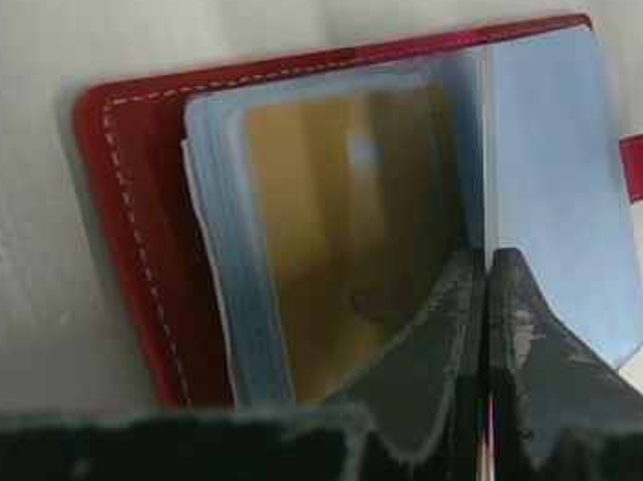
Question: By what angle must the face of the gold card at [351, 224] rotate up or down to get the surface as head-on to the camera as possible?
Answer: turn it 1 degree down

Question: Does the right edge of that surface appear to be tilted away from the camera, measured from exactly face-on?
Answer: yep

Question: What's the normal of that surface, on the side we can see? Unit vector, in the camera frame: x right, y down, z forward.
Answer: [0.69, 0.01, -0.73]

